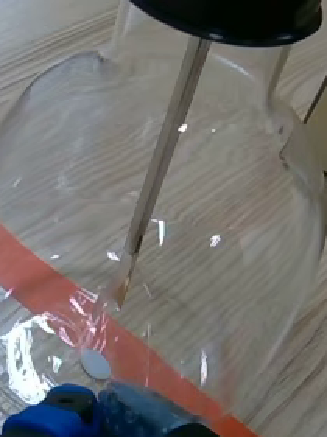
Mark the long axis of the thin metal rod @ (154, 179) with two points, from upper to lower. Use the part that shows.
(200, 38) and (114, 302)

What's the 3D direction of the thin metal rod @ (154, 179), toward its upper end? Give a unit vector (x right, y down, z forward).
[0.30, -0.89, -0.34]

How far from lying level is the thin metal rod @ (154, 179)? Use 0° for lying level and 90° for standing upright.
71°

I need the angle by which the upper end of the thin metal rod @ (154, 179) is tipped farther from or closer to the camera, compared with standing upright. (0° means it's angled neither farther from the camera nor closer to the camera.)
farther by 19°

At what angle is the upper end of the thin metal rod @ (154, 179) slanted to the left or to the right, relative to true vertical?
right by 2°

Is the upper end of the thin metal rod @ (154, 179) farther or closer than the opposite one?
closer

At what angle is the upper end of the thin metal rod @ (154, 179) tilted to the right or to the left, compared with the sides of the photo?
right by 18°

